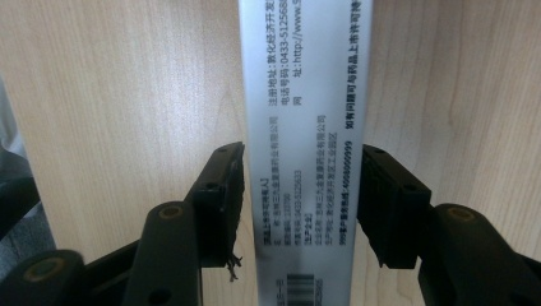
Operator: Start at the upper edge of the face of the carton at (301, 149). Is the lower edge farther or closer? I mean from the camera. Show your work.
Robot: Normal (right, down, forward): [-0.01, 0.32, -0.95]
Result: Farther.
